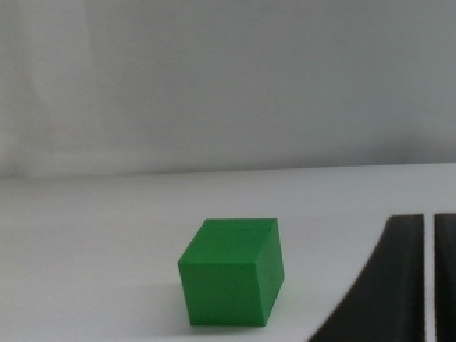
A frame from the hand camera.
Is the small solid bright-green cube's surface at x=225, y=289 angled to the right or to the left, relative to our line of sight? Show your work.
Normal (right, down, forward): [-0.29, 0.46, -0.84]
Result: Left
